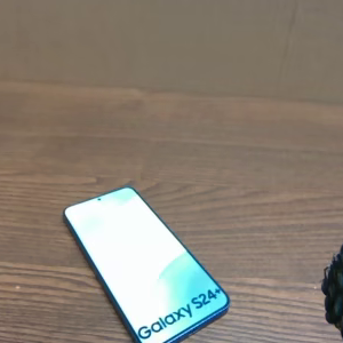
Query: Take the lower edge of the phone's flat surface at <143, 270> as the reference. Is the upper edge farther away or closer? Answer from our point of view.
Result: Farther away.
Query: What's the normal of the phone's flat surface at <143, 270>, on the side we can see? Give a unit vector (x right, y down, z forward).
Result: x=0.06, y=-0.81, z=-0.59
